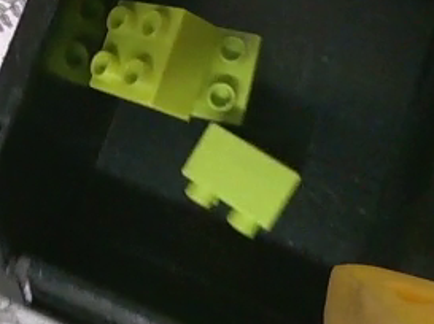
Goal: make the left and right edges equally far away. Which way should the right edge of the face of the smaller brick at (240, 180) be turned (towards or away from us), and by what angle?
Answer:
turn it 7° away from us
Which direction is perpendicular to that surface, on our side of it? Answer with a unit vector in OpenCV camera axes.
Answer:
(-0.15, -0.02, -0.99)
